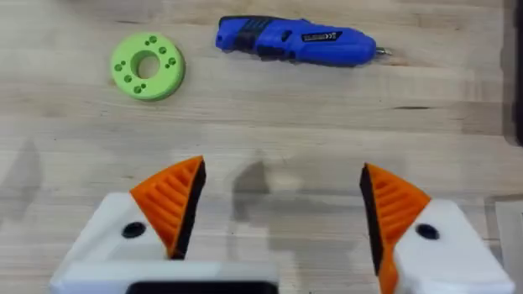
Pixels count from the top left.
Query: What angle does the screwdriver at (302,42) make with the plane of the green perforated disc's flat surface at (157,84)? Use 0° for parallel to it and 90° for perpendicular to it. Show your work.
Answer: Ends: right (390,55); left (216,29)
Axis, left to right (right, down, forward): [0.99, 0.16, -0.07]
Other normal: [-0.01, -0.07, -1.00]
Result: 3 degrees
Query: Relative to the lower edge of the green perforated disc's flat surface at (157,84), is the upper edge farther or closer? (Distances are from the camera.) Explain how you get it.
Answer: Normal (right, down, forward): [-0.01, -0.07, -1.00]
Result: farther
